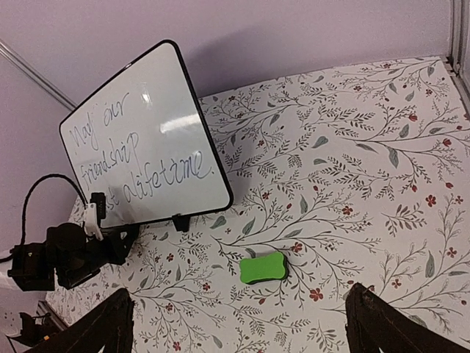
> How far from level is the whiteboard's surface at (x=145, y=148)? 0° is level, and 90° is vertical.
47°
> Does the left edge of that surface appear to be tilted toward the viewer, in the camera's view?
no
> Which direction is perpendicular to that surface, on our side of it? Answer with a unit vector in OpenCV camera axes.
(-0.37, 0.32, -0.87)
